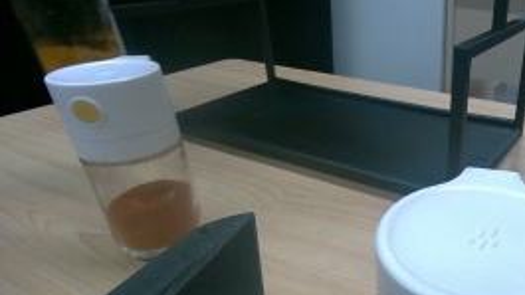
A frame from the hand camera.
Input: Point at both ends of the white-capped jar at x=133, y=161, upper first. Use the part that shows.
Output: x=97, y=59 and x=166, y=253
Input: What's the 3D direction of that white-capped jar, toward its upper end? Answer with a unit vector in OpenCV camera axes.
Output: (-0.12, -0.88, -0.46)
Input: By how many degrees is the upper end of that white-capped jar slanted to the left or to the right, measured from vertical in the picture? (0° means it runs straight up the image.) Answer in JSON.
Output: {"direction": "left", "degrees": 20}
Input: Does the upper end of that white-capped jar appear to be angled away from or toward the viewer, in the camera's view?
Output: Toward
